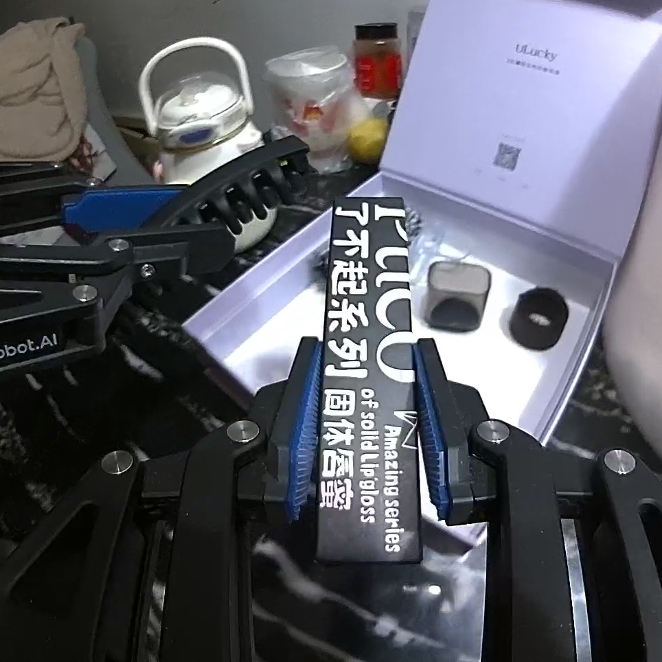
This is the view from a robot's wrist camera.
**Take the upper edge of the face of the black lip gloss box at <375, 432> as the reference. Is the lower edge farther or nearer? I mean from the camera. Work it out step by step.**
Normal (right, down, forward): x=-0.05, y=-0.51, z=-0.86
Result: Nearer

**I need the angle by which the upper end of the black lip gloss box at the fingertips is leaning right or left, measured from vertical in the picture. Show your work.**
Ends: upper <369, 197>; lower <366, 563>
Result: 1 deg right

